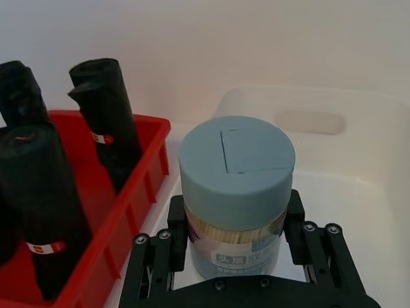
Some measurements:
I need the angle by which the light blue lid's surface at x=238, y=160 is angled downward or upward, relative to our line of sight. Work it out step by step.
Normal (right, down, forward): x=-0.01, y=-0.75, z=-0.66
Result: 48° up
